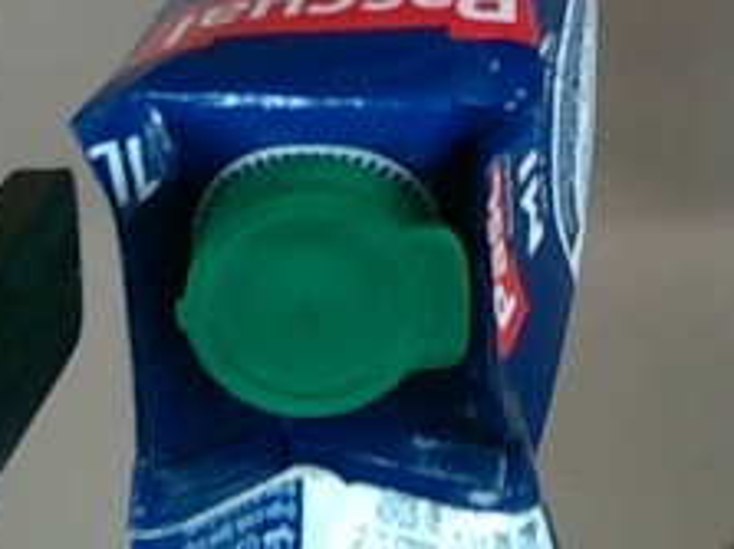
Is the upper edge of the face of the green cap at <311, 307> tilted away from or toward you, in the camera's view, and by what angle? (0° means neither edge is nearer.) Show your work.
Normal (right, down, forward): x=-0.06, y=0.48, z=-0.88
Result: toward me by 30 deg
